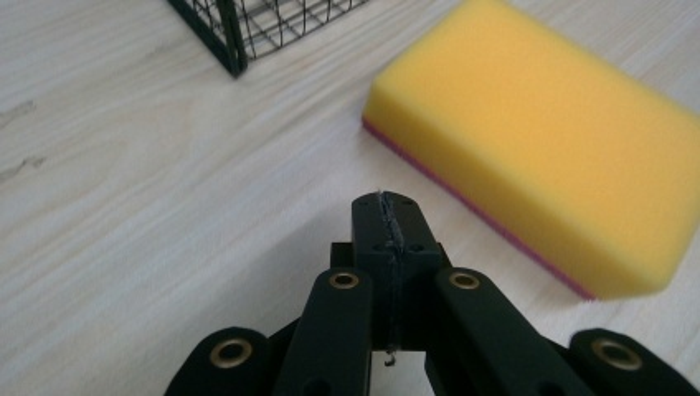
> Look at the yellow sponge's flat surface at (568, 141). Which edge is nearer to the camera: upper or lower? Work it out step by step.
Normal (right, down, forward): [0.06, -0.37, -0.93]
Result: Lower.
